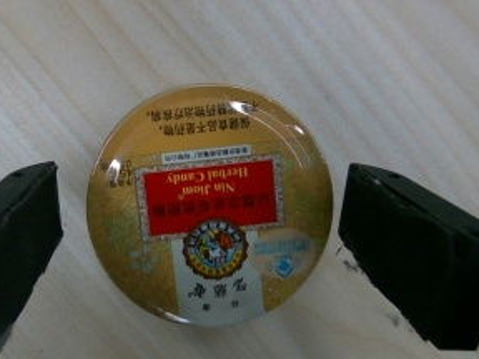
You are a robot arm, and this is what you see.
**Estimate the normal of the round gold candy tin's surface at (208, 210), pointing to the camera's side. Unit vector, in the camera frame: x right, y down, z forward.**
(0.21, 0.13, -0.97)

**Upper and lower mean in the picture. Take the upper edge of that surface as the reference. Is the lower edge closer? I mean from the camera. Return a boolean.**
False

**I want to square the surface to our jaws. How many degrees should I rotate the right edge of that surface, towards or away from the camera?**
Turn it towards the camera by 1°.

